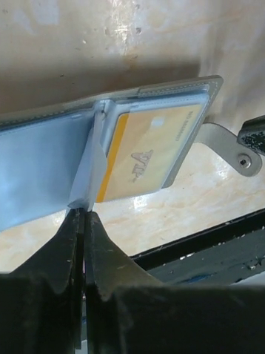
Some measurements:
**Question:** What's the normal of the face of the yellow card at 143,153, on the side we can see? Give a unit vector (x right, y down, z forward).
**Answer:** (0.39, 0.74, -0.55)

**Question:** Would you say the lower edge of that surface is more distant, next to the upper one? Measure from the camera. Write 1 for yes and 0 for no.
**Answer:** 1

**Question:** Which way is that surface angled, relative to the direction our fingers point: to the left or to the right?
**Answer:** to the right

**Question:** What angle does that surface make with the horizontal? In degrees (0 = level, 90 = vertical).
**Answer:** 8 deg

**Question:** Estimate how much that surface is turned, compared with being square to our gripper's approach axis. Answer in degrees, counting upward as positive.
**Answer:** -1

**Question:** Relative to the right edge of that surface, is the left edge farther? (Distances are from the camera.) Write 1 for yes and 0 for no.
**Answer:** 0

